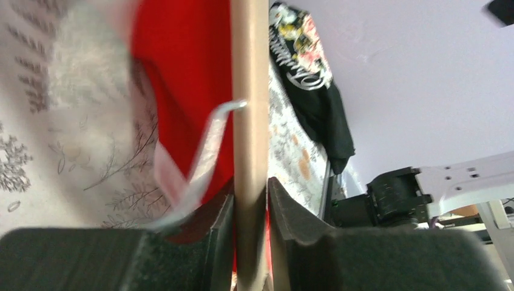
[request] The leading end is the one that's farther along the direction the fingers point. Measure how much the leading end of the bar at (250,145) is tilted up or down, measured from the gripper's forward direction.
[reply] 49 degrees up
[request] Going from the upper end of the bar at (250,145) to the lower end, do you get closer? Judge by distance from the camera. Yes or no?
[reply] No
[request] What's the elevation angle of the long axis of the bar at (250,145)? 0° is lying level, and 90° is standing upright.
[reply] 25 degrees
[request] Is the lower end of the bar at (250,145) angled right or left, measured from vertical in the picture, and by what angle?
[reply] 0 degrees
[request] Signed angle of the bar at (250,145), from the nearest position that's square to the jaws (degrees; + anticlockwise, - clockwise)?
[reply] 0
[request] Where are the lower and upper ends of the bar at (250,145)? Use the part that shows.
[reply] (250,290) and (250,0)
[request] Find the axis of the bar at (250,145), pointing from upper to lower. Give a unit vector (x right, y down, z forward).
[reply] [0.00, 0.99, 0.15]
